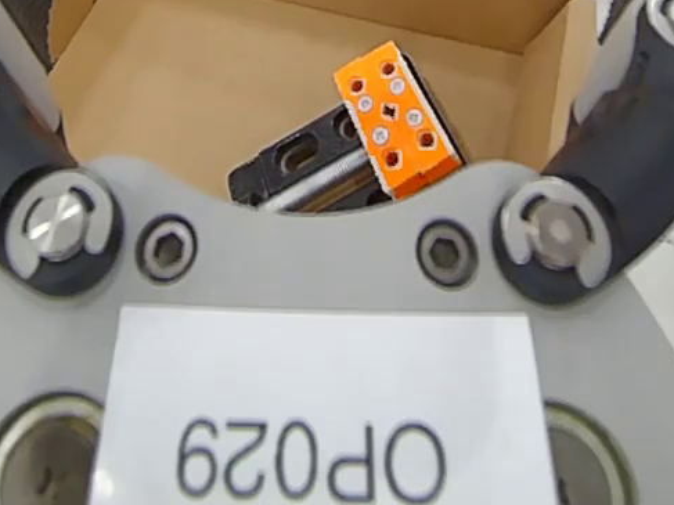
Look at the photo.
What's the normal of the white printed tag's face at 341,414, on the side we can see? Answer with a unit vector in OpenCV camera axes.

[0.05, -0.34, -0.94]

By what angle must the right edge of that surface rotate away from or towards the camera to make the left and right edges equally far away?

Turn it 3 degrees towards the camera.

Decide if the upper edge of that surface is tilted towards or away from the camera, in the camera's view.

Away from the camera.

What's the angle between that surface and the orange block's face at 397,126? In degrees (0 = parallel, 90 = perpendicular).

24 degrees.

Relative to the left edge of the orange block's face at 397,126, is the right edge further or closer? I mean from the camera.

Closer.

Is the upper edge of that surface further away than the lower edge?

Yes.

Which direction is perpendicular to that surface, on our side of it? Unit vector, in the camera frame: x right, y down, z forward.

[-0.34, -0.23, -0.91]

